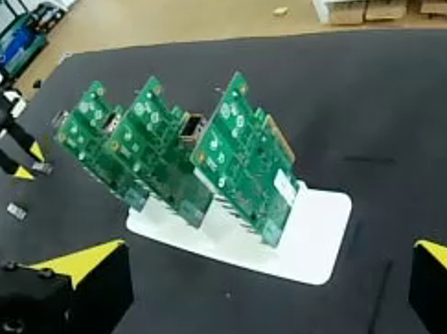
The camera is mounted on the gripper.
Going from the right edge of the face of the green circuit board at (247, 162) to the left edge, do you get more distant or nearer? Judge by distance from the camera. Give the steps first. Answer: Normal (right, down, forward): x=0.77, y=0.14, z=-0.62
Result: nearer
